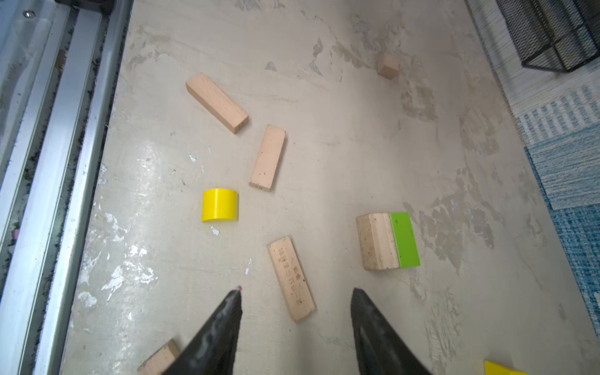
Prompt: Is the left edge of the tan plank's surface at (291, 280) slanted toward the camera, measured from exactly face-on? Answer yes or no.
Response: Yes.

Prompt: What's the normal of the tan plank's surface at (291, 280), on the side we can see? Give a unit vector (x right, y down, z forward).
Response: x=0.30, y=-0.28, z=-0.91

